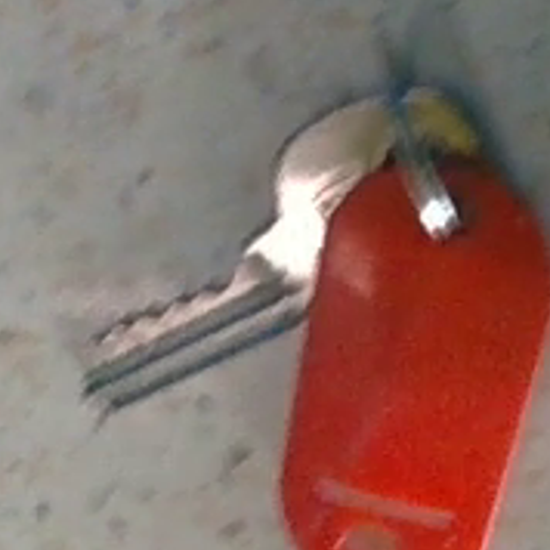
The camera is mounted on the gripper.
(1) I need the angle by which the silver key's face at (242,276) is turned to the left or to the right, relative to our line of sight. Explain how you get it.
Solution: Normal (right, down, forward): (-0.37, 0.41, -0.84)
Result: 25° to the left
